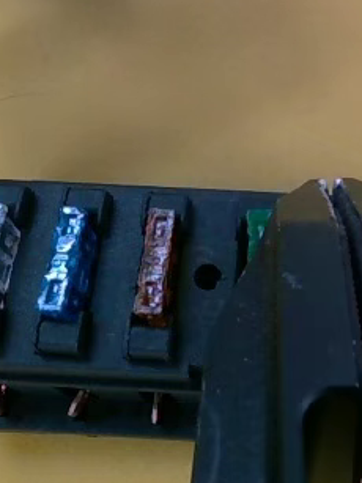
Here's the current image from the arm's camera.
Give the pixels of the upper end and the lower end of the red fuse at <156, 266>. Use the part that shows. <161, 209> and <150, 325>
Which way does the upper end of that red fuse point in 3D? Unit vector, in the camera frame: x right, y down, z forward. (0.06, -0.92, 0.39)
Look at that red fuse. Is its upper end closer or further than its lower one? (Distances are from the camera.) further
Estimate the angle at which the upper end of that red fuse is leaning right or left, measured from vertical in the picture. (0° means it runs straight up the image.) 5 deg right
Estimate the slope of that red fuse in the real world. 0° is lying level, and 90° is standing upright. 9 deg
